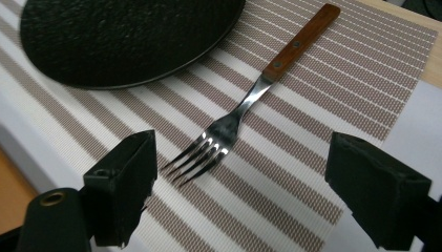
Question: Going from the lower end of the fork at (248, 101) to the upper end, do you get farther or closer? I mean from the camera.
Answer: Farther.

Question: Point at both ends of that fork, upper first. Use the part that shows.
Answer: (332, 3) and (177, 185)

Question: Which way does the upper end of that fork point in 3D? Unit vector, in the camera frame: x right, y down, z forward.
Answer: x=0.64, y=-0.75, z=0.18

